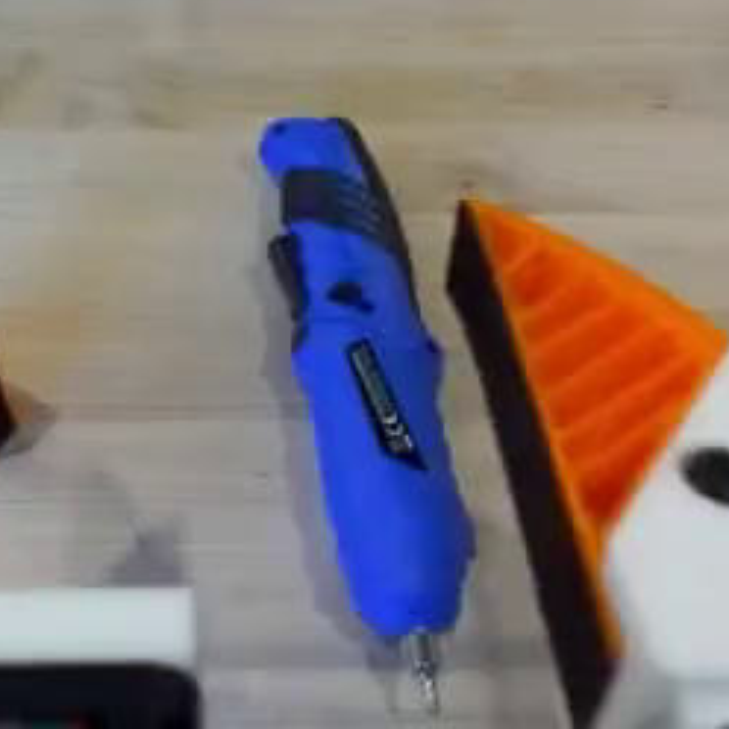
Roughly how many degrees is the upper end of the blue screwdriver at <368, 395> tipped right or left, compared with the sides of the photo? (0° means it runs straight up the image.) 13° left
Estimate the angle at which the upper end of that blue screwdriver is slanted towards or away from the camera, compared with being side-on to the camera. 22° away
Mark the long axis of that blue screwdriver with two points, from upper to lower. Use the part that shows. <306, 113> and <439, 712>
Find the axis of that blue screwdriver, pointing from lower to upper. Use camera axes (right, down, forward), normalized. x=-0.19, y=-0.91, z=0.38
